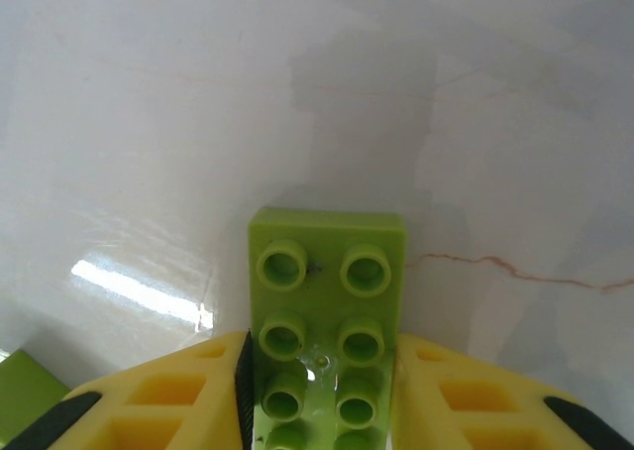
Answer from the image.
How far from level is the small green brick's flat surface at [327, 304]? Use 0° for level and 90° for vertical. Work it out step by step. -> Normal (right, down, forward): x=-0.06, y=0.32, z=-0.95
Up: x=-0.09, y=0.33, z=-0.94
Result: 2°.
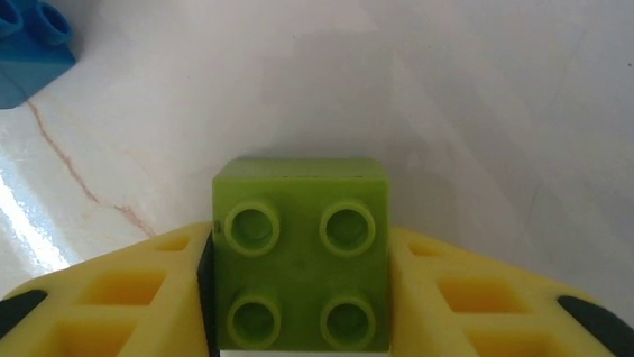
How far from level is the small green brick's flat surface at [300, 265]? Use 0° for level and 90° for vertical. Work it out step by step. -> Normal (right, down, forward): x=-0.01, y=0.20, z=-0.98
Up: x=-0.01, y=0.22, z=-0.98
Result: 1°.
